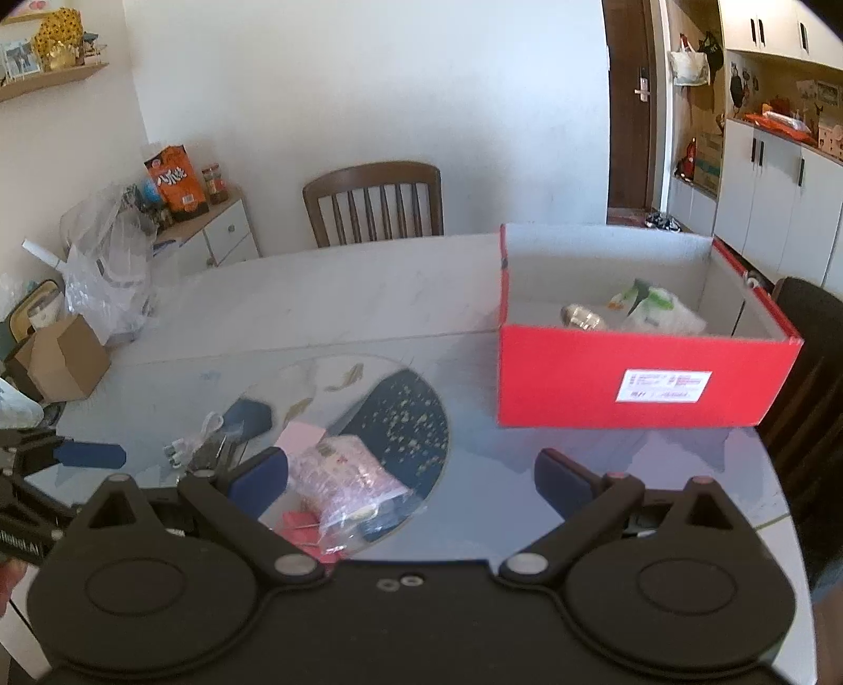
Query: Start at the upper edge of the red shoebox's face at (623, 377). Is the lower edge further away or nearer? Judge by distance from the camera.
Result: Further away
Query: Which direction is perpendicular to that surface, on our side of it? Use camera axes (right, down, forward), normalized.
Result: (-0.19, 0.65, -0.74)
